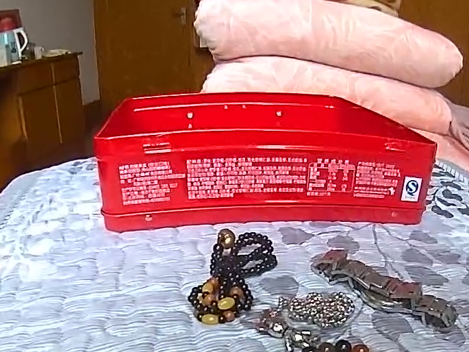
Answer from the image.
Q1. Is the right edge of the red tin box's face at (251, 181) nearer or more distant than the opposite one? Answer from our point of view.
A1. more distant

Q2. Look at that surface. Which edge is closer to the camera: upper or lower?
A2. upper

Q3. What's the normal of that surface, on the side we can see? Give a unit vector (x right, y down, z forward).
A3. (0.14, 0.30, -0.94)

